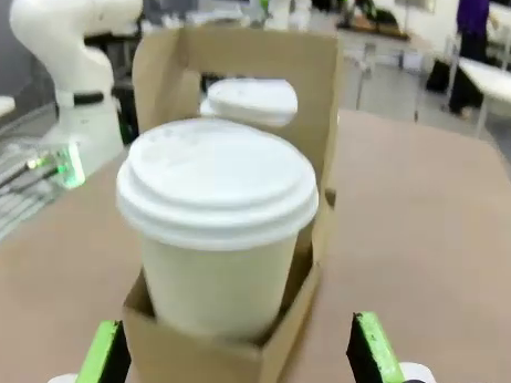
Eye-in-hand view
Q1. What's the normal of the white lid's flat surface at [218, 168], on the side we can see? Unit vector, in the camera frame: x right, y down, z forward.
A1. [0.10, -0.79, -0.61]

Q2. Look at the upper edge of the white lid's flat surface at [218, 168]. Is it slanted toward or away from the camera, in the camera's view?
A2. Away from the camera.

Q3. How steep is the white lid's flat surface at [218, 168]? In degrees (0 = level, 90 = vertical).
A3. 9°.

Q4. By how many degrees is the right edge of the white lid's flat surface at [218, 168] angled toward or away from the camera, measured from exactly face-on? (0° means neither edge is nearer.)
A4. Away from the camera by 4°.

